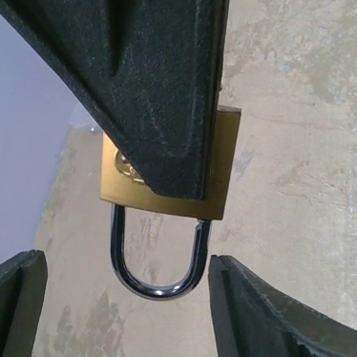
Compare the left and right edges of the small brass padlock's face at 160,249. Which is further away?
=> the left edge
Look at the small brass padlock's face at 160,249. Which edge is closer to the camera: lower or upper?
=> the lower edge
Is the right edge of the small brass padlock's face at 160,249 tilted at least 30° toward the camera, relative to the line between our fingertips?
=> yep
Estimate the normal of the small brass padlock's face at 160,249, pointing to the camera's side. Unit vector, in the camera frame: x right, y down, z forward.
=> [-0.69, -0.43, -0.59]
